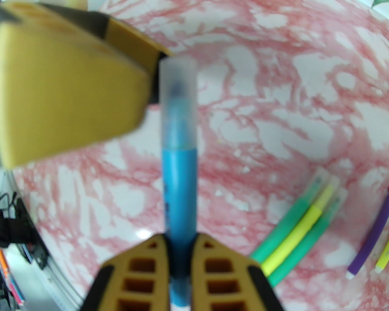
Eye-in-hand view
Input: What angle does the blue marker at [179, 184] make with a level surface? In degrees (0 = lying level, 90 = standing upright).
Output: 20°
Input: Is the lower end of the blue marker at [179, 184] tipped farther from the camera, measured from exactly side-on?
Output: Yes
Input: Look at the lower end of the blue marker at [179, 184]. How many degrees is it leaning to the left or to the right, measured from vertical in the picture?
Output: 0°
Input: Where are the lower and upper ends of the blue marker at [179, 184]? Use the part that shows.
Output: [181, 306] and [179, 57]
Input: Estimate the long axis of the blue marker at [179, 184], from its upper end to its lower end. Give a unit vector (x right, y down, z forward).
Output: (0.00, 0.99, 0.16)
